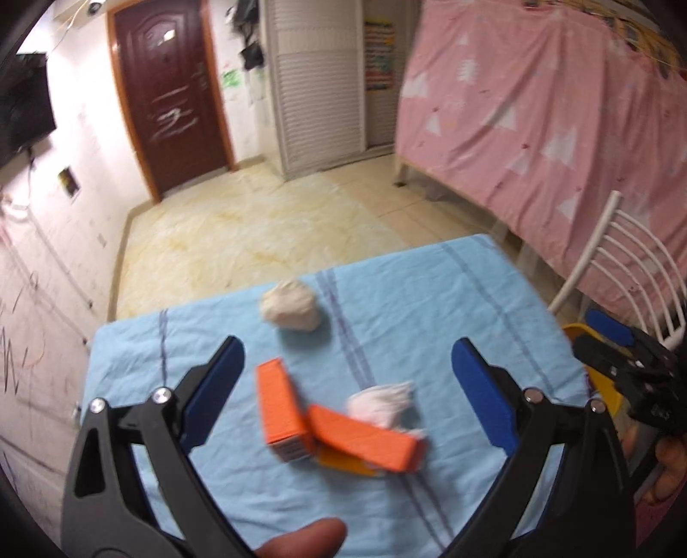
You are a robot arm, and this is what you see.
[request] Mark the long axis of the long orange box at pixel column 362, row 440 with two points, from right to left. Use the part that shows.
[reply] column 422, row 460 and column 304, row 415
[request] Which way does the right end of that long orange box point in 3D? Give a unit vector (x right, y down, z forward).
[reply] (0.72, -0.07, -0.69)
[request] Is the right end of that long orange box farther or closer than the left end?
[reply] closer
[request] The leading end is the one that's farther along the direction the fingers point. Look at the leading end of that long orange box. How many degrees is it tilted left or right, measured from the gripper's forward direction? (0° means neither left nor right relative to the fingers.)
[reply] 48 deg left
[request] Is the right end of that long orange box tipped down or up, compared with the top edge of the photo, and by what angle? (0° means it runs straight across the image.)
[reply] 21 deg down
